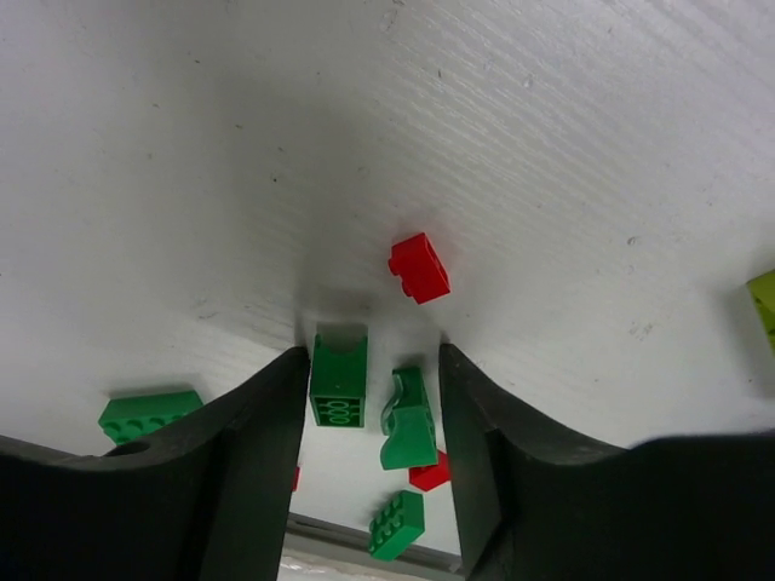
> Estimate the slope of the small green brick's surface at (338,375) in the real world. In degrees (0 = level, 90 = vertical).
64 degrees
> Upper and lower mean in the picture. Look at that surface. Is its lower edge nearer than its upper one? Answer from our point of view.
yes
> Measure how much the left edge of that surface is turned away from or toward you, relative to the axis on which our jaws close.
5 degrees toward
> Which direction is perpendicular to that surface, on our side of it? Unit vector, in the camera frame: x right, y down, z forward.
x=0.06, y=-0.44, z=-0.89
